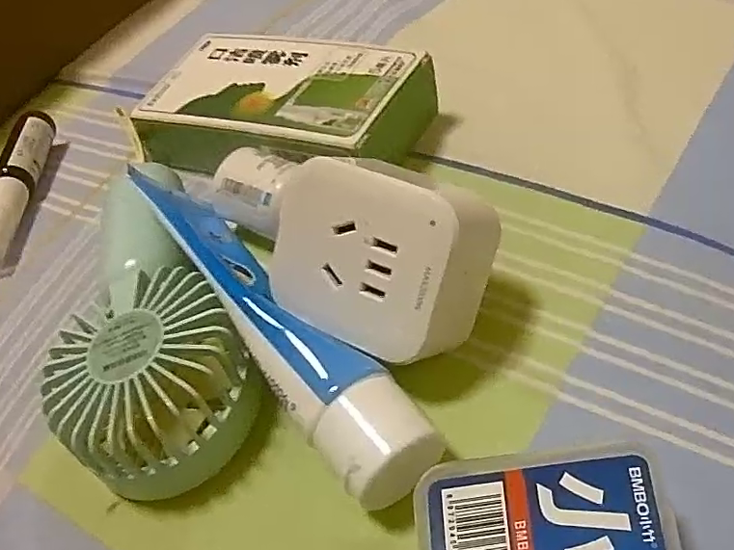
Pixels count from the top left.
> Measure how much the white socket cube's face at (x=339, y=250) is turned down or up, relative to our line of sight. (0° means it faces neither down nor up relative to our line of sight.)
0 degrees
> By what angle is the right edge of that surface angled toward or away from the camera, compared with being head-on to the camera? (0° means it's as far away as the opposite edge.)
36 degrees toward
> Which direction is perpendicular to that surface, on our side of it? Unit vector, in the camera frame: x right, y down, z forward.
[-0.56, 0.03, -0.83]
